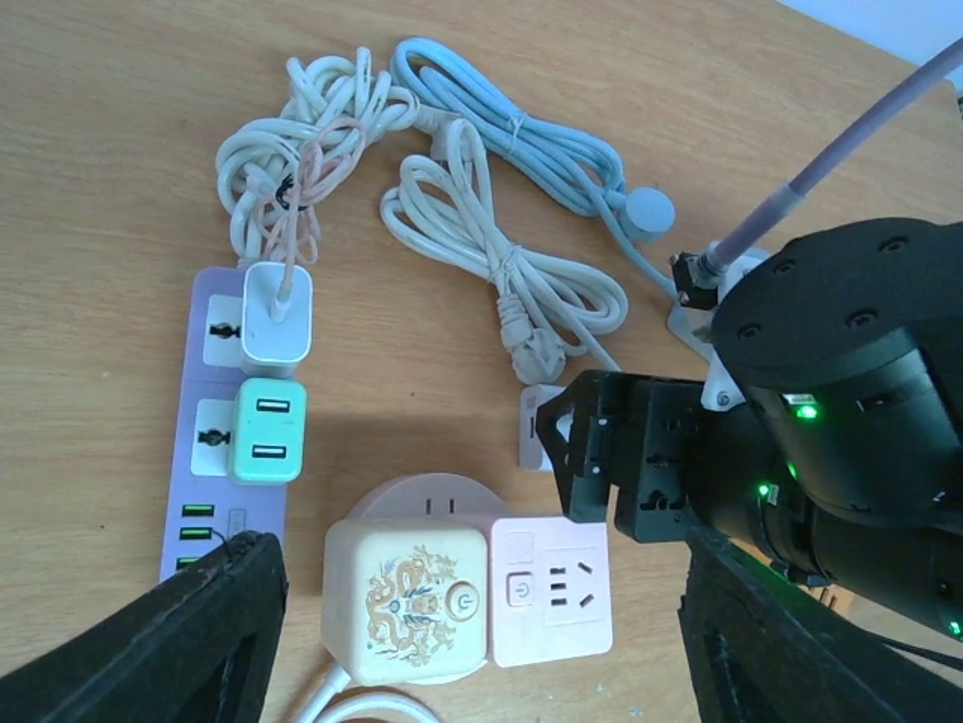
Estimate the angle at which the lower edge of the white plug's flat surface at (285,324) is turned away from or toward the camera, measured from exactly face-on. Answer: toward the camera by 15°
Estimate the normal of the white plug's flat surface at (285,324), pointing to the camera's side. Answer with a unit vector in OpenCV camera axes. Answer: (0.41, -0.20, -0.89)
